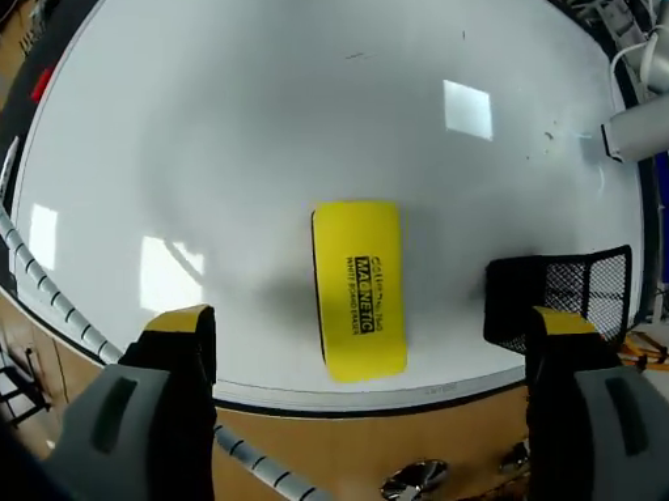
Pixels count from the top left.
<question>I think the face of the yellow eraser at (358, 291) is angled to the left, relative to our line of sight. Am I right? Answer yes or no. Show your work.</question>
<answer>Normal (right, down, forward): (0.12, 0.02, -0.99)
Result: no</answer>
